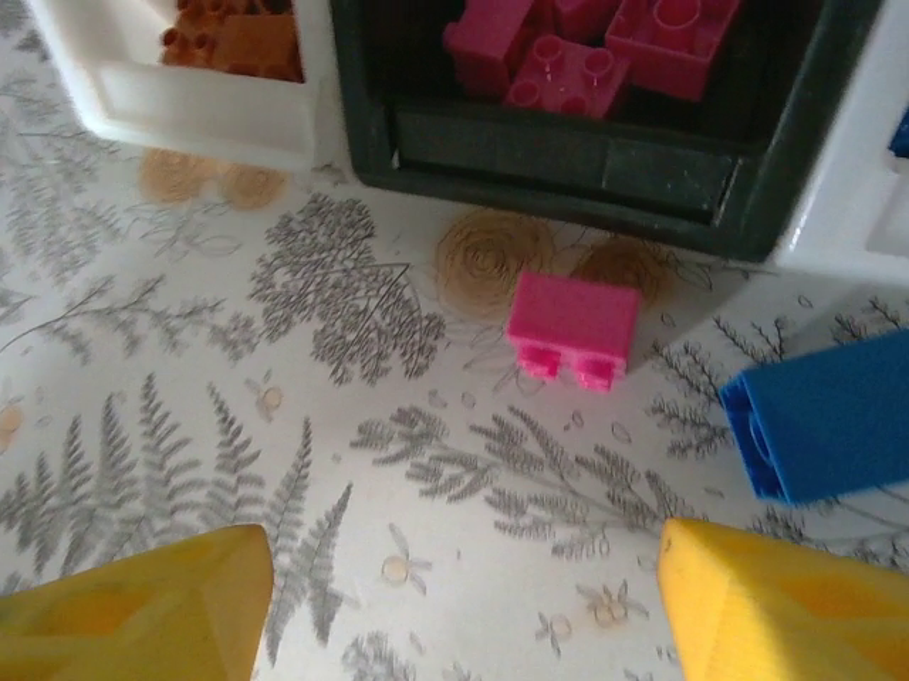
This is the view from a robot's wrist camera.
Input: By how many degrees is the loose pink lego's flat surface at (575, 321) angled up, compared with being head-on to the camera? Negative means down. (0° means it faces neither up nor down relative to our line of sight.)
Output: 15
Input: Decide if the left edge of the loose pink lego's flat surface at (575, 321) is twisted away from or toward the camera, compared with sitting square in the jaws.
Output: away
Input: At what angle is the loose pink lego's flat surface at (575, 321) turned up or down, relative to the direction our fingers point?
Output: 39 deg up
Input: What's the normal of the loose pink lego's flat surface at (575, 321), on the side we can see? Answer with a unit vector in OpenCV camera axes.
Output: (-0.28, -0.23, -0.93)
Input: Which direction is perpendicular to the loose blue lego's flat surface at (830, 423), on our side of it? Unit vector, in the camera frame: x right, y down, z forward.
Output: (-0.27, -0.21, -0.94)
